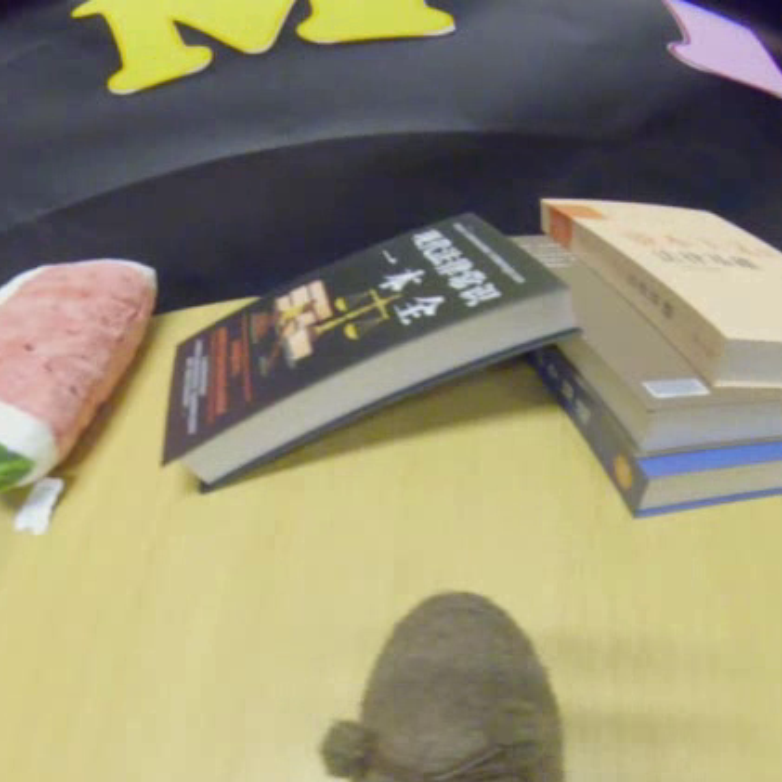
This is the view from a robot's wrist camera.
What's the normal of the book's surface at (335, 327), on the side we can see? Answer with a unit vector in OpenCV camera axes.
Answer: x=-0.42, y=-0.66, z=-0.62
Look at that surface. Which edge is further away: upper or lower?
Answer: upper
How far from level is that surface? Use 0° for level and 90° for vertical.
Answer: 19 degrees
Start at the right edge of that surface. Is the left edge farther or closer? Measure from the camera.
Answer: farther
